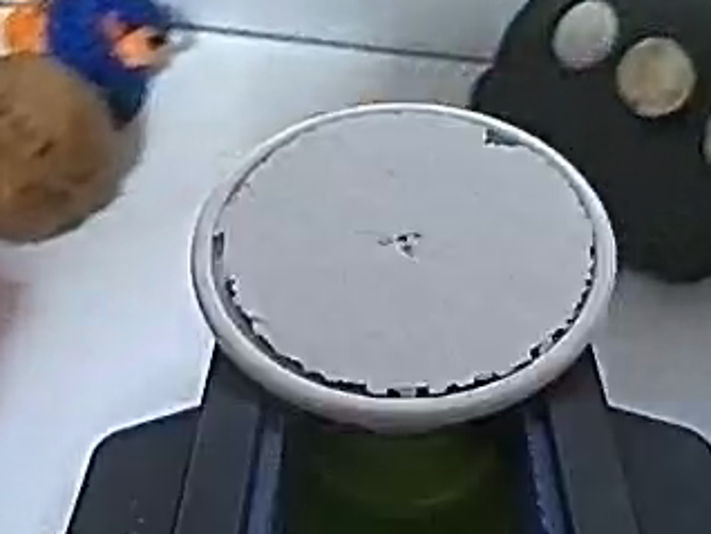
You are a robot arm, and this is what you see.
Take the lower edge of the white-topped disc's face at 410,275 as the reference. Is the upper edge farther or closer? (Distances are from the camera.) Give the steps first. Normal (right, down, forward): (-0.03, -0.64, -0.76)
Result: Farther.
